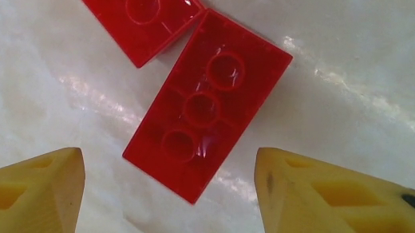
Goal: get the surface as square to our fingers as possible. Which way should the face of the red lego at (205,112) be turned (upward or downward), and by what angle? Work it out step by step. Normal (right, down, forward): [-0.06, 0.31, -0.95]
Fingers: [-0.11, -0.62, 0.78]
Result: Turn it down by 21 deg.
